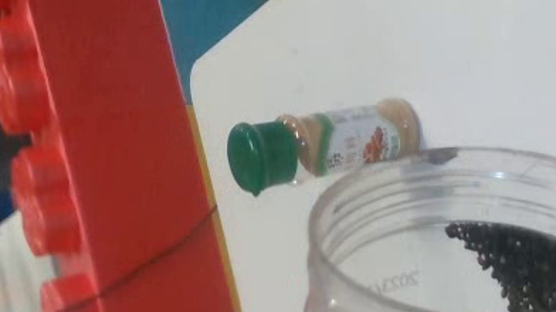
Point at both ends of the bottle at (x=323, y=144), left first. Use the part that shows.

(x=229, y=161) and (x=419, y=126)

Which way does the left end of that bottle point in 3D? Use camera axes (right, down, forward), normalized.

[-0.89, 0.17, -0.42]

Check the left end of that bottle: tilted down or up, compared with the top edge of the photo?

Down

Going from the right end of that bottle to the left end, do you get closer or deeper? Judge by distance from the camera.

Closer

